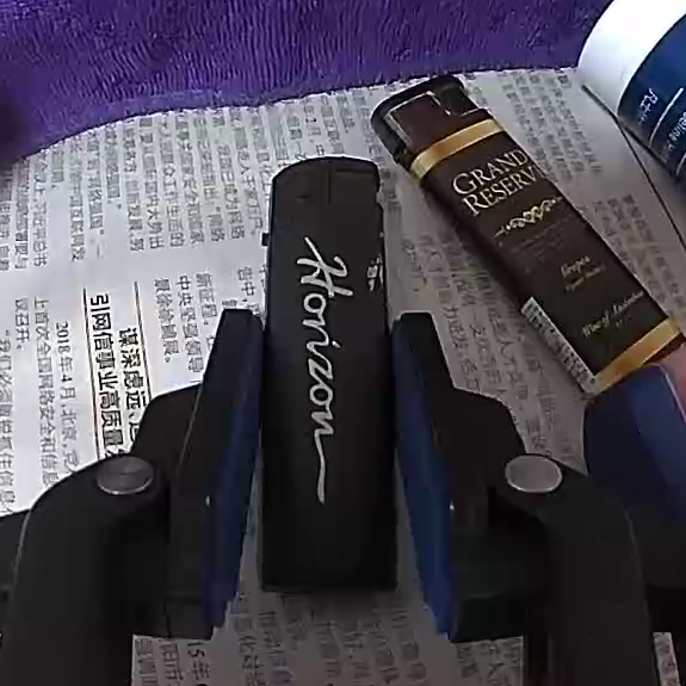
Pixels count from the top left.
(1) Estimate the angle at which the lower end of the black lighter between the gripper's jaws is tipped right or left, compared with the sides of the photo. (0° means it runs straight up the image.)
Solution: Right by 2°.
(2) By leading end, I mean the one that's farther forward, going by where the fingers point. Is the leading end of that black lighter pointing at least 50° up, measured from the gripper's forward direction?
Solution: No.
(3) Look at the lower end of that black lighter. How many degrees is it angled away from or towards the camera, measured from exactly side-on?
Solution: Towards the camera by 17°.
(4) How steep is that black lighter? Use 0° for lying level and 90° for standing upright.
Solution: 7°.
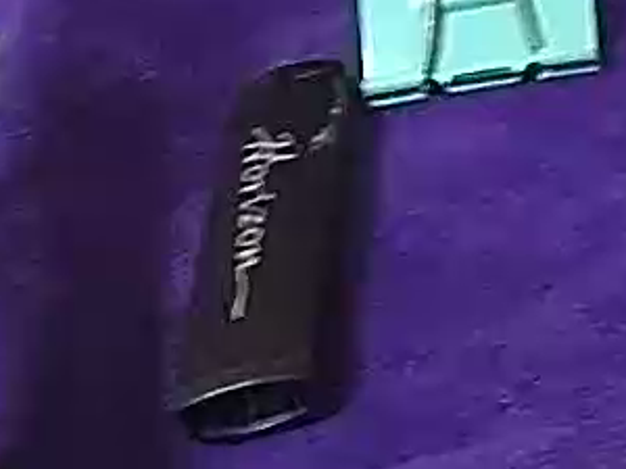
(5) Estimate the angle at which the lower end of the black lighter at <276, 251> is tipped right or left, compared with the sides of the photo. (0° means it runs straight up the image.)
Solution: Left by 9°.
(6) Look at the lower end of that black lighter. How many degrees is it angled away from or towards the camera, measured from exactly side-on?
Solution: Towards the camera by 49°.
